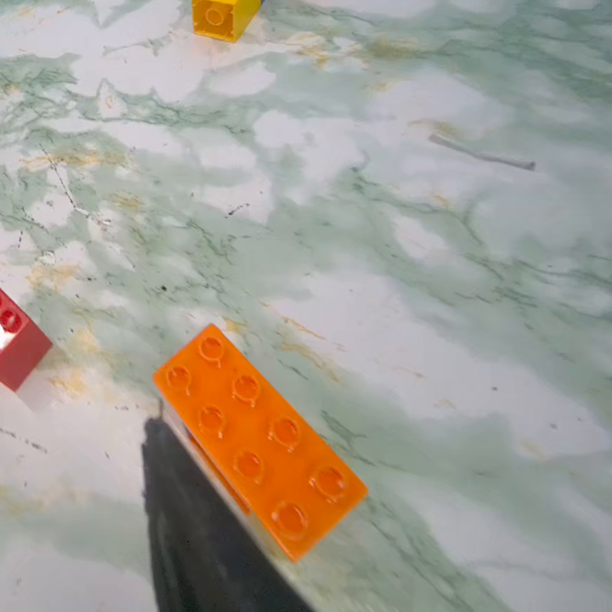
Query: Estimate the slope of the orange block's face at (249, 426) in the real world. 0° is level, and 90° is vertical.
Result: 2°
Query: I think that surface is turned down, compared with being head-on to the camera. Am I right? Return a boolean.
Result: false
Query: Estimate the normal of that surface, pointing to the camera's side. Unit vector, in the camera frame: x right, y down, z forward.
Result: [0.18, -0.37, -0.91]
